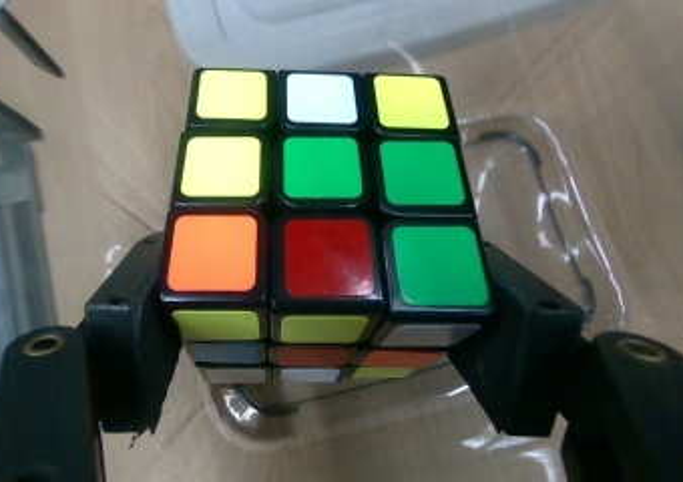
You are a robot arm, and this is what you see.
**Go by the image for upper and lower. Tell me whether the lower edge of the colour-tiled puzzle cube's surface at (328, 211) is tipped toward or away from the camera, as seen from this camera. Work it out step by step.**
Normal (right, down, forward): [0.14, -0.45, -0.88]
Result: toward

